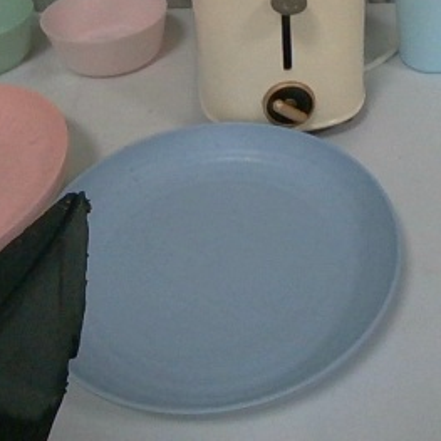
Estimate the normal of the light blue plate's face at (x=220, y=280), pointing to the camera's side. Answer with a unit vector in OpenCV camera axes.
x=-0.08, y=-0.70, z=-0.71
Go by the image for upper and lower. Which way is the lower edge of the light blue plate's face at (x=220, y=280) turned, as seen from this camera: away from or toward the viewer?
toward
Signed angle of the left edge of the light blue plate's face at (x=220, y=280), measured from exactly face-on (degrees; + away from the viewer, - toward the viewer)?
6
